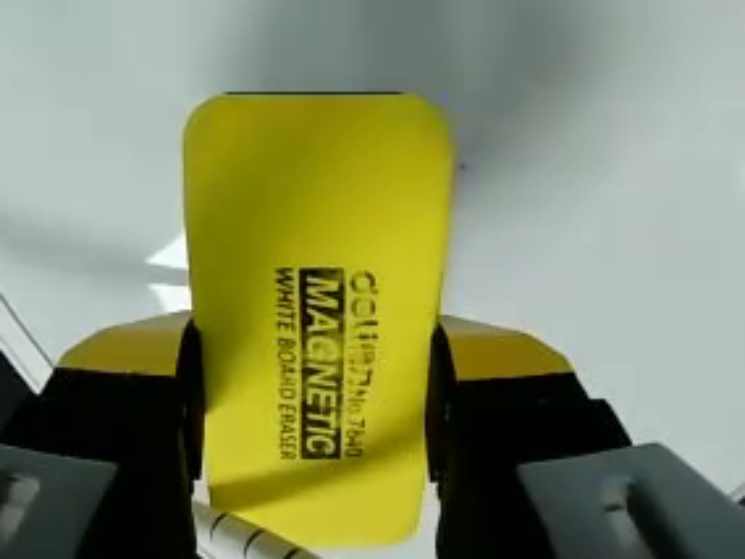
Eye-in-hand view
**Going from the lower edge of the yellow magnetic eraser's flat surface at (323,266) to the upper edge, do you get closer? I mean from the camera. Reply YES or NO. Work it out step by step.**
Normal (right, down, forward): [0.10, 0.32, -0.94]
Result: YES

